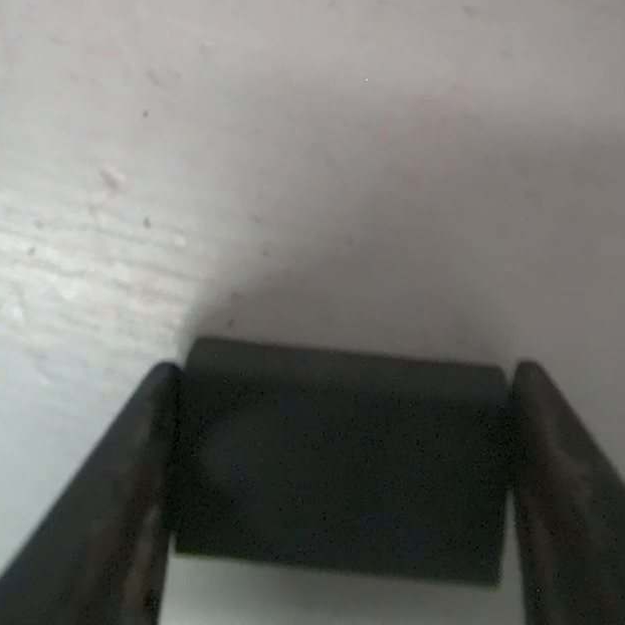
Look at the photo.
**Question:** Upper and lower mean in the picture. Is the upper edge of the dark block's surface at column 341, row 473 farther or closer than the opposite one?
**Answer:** Closer.

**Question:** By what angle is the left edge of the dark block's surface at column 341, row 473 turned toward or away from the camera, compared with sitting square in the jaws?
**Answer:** 1° away.

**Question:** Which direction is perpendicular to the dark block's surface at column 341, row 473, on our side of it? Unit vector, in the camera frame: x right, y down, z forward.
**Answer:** (-0.05, 0.36, -0.93)

